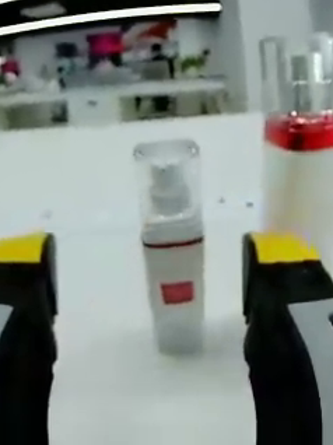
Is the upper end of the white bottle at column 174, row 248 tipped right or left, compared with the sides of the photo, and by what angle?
left by 3 deg
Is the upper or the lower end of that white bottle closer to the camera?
upper
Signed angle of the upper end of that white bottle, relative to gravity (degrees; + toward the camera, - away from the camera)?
-7
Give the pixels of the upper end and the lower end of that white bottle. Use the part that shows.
column 167, row 141 and column 179, row 354
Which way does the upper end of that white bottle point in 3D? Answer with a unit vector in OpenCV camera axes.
x=-0.07, y=-0.92, z=-0.38
